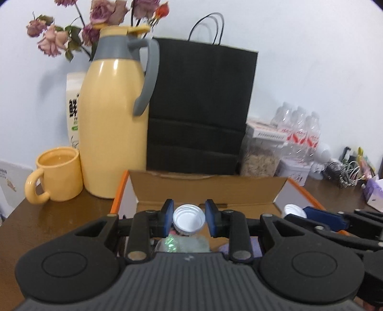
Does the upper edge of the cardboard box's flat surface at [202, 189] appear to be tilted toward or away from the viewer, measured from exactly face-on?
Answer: Toward the viewer
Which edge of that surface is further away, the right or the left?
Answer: The right edge
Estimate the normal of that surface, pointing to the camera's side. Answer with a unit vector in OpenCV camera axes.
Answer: (0.15, 0.43, -0.89)
